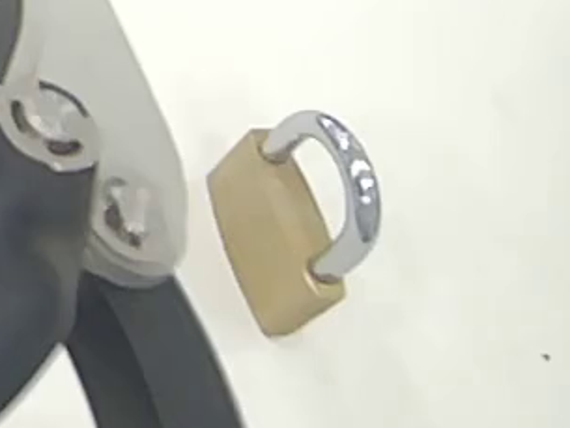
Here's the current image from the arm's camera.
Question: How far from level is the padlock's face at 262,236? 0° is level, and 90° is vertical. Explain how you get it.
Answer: Normal (right, down, forward): [-0.78, 0.10, -0.61]
Up: [0.39, -0.38, -0.84]
Result: 80 degrees.

